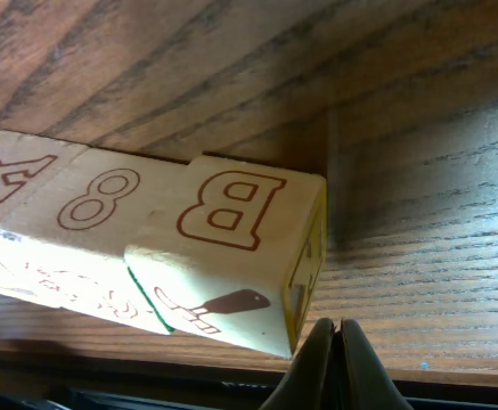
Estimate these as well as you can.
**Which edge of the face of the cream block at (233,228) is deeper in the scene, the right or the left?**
the left edge

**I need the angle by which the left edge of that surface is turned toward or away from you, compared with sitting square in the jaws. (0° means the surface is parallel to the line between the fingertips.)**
toward me by 1 deg

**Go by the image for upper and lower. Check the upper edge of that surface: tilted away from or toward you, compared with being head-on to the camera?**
away from me

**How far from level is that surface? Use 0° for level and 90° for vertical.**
88 deg

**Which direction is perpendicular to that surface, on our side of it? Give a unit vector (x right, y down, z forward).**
(-0.16, -0.67, -0.73)

